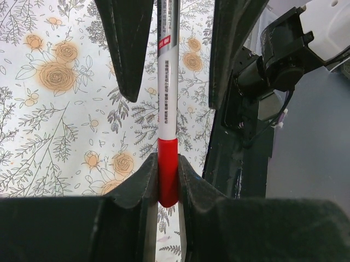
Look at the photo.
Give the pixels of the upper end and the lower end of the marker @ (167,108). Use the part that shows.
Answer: (167,0) and (167,207)
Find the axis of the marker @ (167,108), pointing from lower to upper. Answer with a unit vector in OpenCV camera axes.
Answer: [0.01, -0.95, -0.31]
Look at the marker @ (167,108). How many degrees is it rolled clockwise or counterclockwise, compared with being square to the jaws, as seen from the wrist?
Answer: 0 degrees
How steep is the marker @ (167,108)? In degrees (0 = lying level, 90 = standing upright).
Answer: 35 degrees
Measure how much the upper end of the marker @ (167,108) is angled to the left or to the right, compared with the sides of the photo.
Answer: 0 degrees
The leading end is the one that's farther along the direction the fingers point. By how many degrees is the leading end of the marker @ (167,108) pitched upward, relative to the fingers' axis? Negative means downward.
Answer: 59
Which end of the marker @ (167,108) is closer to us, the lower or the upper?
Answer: The upper end
